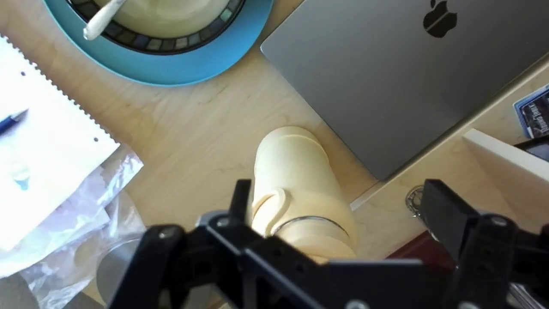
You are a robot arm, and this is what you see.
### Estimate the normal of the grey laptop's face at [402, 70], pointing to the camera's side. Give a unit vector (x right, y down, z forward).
x=0.02, y=0.35, z=-0.94

